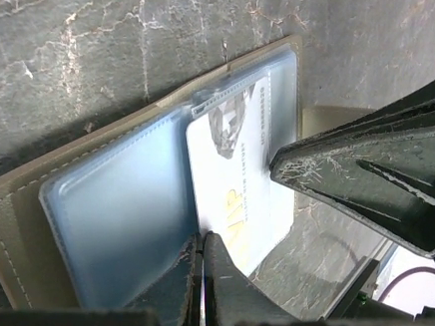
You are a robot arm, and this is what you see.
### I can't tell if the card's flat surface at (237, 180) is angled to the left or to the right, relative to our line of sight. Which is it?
Right

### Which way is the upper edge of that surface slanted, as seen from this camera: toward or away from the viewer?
Toward

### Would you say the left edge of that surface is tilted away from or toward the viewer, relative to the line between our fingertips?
Toward

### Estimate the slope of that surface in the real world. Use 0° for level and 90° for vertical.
2 degrees

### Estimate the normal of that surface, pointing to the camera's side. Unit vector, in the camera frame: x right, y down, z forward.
x=0.82, y=0.18, z=-0.55

